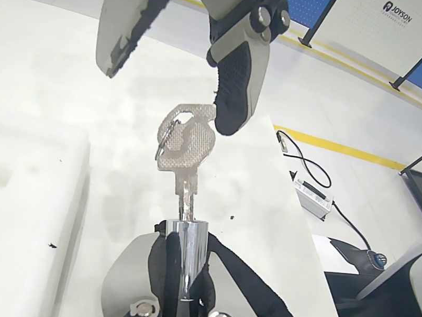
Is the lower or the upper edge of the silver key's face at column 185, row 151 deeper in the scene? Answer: upper
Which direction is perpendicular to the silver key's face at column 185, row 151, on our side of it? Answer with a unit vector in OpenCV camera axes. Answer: x=0.01, y=-0.18, z=-0.98
